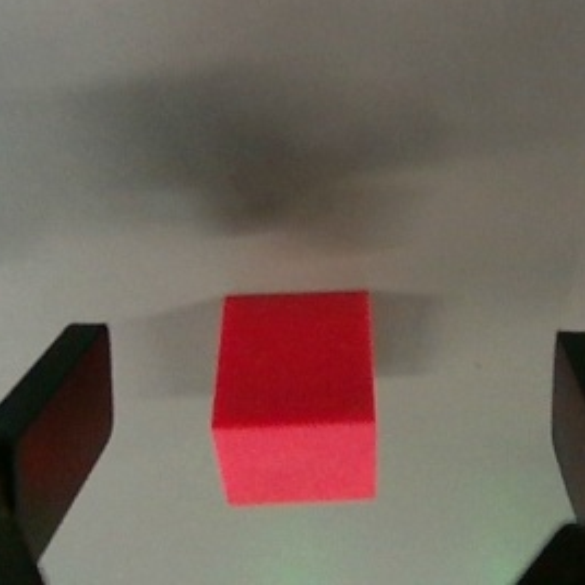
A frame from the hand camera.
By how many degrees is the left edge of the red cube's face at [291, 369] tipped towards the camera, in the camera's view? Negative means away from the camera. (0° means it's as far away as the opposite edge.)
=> -6
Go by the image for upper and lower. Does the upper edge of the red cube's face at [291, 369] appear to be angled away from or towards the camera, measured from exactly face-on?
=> away
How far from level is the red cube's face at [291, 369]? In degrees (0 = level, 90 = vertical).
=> 84 degrees
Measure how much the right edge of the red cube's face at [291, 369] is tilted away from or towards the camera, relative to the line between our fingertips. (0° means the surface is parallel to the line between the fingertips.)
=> 0 degrees
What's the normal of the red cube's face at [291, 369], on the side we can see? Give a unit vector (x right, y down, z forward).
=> (-0.09, -0.51, -0.85)
